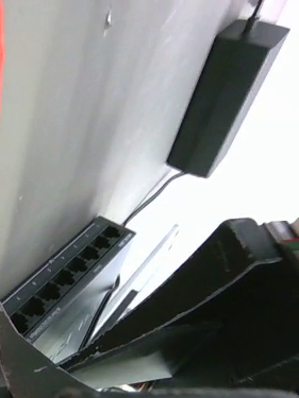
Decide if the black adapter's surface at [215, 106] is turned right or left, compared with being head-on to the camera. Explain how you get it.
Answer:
Normal (right, down, forward): (-0.26, 0.45, -0.85)
Result: left
